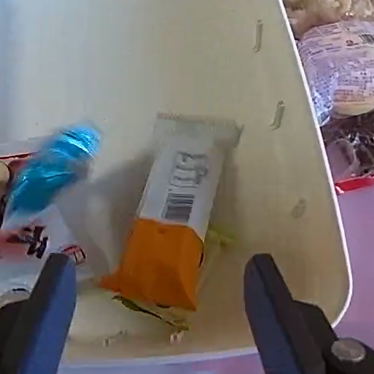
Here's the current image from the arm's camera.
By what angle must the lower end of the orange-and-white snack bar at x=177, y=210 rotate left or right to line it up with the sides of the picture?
Turn it right by 14 degrees.
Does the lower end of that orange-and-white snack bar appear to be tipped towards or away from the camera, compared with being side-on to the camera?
Towards.
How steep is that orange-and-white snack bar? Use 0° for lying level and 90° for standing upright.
7 degrees.
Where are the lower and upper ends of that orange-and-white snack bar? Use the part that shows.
x=153, y=307 and x=200, y=112
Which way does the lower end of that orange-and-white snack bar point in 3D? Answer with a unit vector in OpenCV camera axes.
(-0.21, 0.92, -0.34)
